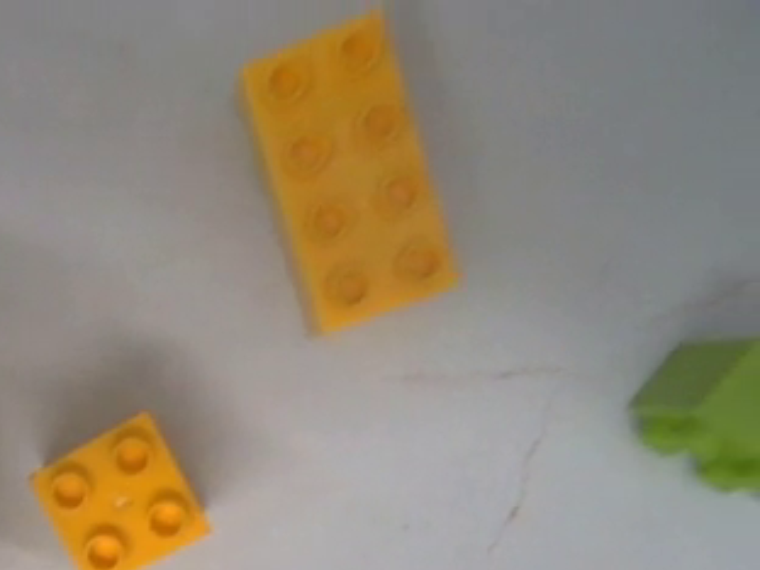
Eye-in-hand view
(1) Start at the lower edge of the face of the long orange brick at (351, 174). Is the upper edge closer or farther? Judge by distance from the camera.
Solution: Farther.
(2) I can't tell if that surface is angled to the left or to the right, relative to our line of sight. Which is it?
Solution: To the right.
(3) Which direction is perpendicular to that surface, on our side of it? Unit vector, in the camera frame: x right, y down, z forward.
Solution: [0.19, -0.09, -0.98]
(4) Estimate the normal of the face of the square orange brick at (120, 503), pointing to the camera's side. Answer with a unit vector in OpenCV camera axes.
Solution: [0.20, -0.12, -0.97]
